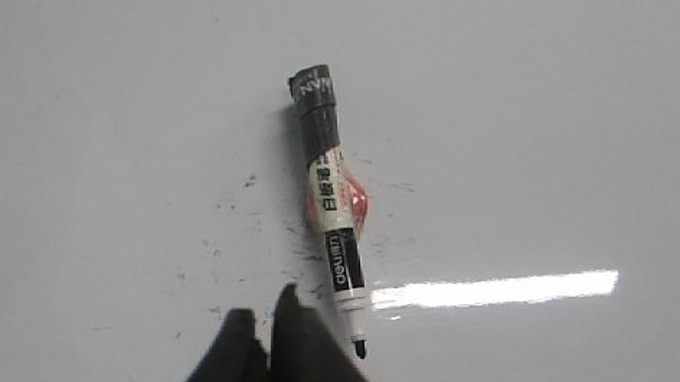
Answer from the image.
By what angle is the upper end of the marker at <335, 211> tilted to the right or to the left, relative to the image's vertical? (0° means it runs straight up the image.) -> left by 10°
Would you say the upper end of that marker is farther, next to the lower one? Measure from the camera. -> yep
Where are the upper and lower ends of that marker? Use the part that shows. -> <309, 67> and <362, 358>
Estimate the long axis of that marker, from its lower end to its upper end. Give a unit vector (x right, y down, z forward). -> (-0.18, -0.97, 0.18)
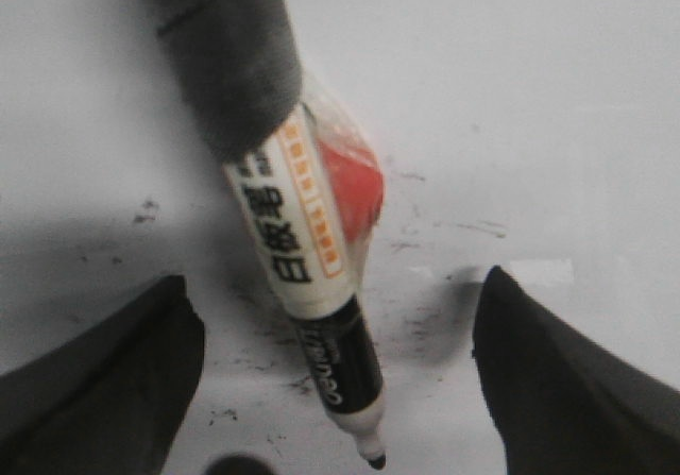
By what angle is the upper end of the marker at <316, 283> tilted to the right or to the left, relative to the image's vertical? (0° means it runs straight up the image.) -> left by 19°
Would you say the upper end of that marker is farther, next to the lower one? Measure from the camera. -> nope
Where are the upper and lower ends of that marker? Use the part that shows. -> <260, 117> and <378, 469>
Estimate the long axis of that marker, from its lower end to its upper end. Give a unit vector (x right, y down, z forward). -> (-0.24, -0.80, -0.55)
